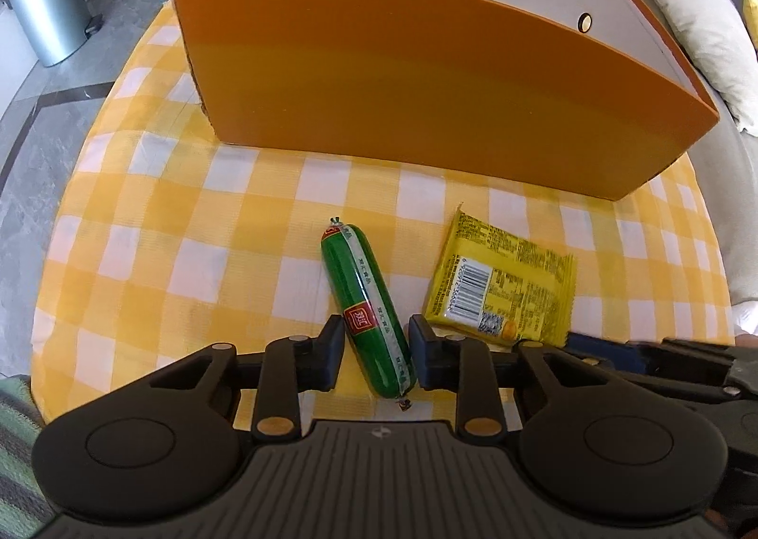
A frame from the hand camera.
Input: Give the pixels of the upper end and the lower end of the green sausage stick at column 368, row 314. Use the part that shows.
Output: column 334, row 217 and column 403, row 410
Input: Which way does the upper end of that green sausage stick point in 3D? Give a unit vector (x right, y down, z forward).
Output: (-0.33, -0.92, 0.19)
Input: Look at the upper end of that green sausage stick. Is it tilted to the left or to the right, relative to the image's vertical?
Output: left
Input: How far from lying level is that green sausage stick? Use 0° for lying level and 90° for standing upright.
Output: 1 deg
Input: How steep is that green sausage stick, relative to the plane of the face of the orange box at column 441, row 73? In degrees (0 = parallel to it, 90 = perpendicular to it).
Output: 67 deg
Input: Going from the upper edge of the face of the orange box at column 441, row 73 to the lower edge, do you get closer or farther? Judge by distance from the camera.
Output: farther
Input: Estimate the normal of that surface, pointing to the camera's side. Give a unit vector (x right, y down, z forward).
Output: (-0.05, 0.95, -0.30)
